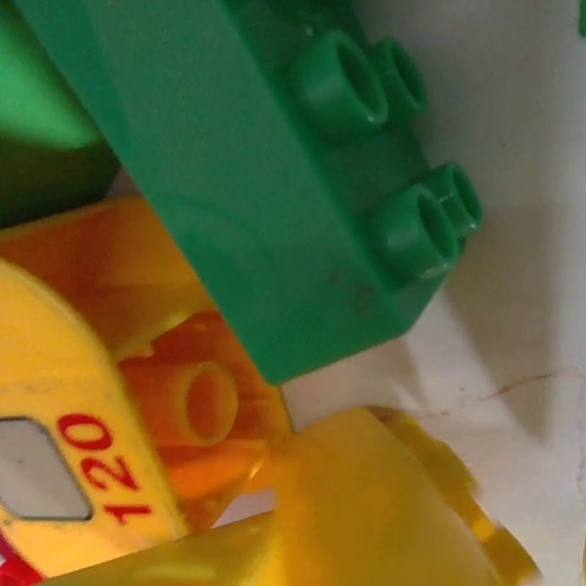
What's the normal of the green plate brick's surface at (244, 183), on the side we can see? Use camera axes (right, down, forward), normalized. x=-0.46, y=0.36, z=-0.81
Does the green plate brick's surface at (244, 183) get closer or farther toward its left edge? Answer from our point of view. farther
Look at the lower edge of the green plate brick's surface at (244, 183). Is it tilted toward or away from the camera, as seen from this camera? away from the camera
